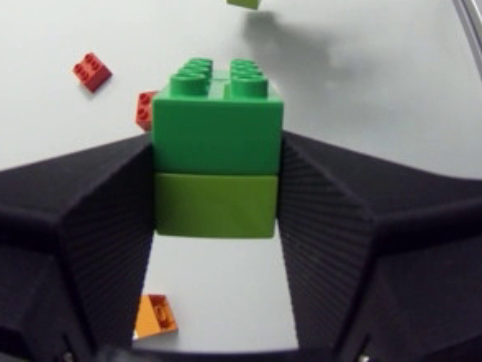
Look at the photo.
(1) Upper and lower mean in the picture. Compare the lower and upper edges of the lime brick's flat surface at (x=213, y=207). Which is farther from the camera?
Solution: Lower.
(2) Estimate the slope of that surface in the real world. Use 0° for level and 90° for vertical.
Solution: 43°.
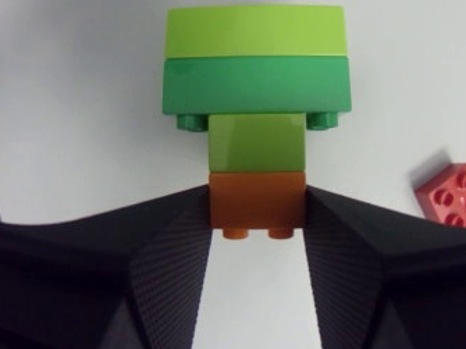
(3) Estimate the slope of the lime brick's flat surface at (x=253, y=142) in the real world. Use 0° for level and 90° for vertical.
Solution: 5°.
